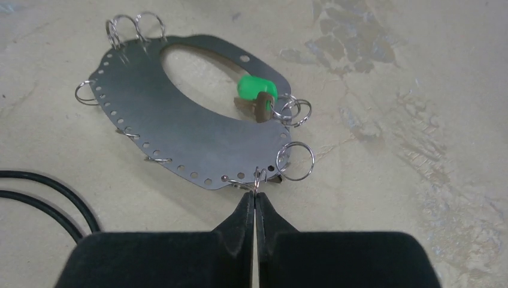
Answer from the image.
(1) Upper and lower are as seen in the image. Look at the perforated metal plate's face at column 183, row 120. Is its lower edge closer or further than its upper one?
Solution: closer
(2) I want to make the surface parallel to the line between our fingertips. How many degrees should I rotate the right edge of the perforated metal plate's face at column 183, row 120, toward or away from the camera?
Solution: turn it toward the camera by 5°
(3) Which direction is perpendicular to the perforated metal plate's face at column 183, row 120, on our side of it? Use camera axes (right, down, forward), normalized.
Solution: [0.07, -0.46, -0.89]
